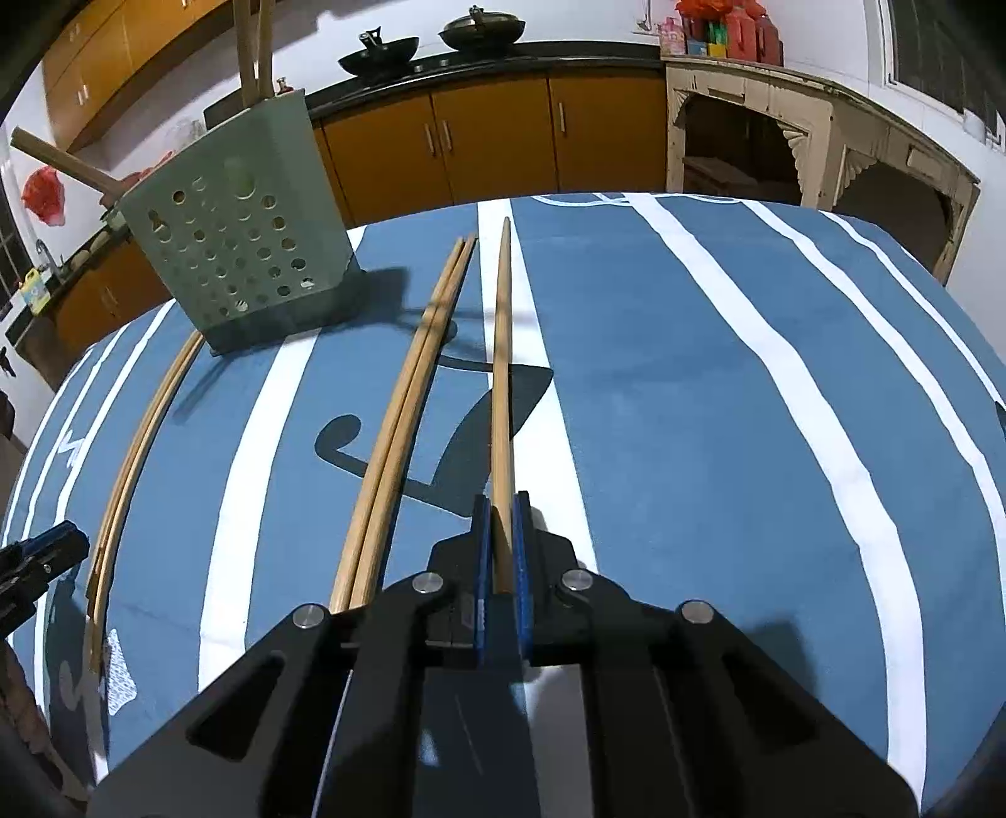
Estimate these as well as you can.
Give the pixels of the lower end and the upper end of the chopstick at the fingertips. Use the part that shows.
[500, 592] and [504, 216]
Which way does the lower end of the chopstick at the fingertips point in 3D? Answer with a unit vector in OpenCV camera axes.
x=-0.01, y=0.76, z=-0.65
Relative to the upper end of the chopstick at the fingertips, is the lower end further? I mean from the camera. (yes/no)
No
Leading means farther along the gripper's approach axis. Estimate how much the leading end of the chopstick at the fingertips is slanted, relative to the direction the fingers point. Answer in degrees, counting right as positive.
1
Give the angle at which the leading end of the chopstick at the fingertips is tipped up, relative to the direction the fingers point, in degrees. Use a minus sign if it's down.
34
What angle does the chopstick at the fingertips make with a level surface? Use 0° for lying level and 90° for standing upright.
2°
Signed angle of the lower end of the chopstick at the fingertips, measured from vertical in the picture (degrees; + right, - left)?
-1
